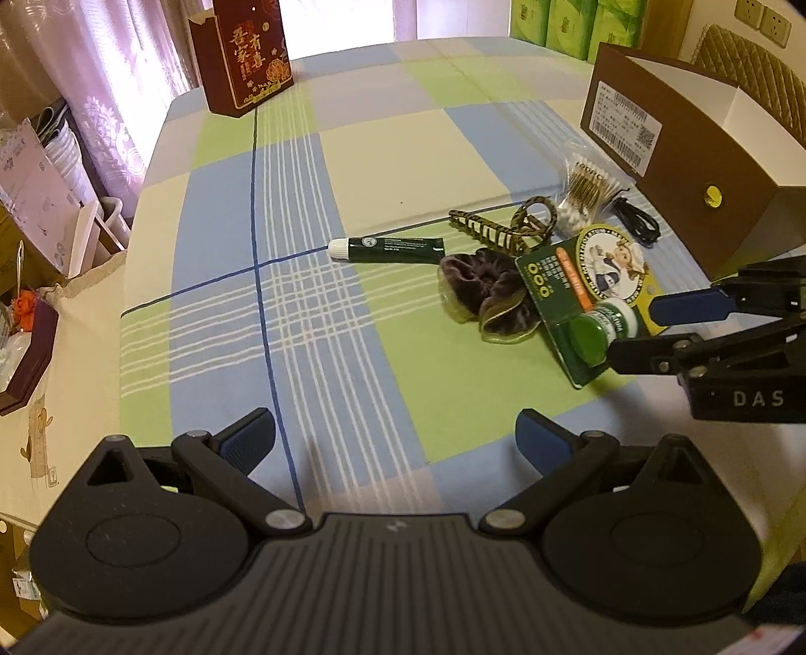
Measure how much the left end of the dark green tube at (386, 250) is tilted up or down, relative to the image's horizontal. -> 0°
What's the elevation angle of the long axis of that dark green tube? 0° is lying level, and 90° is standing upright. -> 4°
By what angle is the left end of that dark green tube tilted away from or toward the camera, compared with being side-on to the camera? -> 1° toward
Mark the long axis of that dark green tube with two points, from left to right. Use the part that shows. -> (327, 251) and (445, 251)
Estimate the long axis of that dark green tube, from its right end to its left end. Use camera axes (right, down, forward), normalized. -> [-1.00, 0.01, -0.06]
